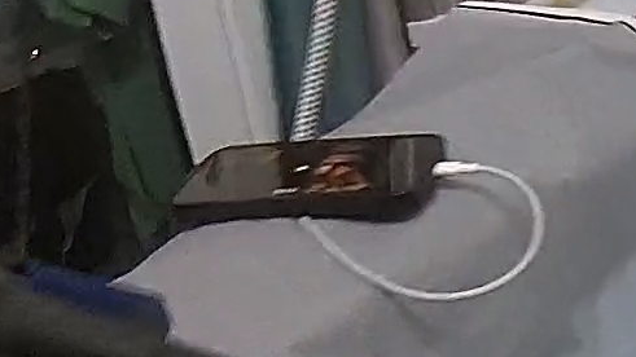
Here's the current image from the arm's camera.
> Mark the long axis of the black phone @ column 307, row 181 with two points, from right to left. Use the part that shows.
column 445, row 175 and column 172, row 190
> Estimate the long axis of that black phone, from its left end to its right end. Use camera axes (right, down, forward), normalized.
[0.92, -0.03, -0.38]
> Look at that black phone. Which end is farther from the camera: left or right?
Left
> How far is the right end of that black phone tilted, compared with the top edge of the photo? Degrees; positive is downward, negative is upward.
-3
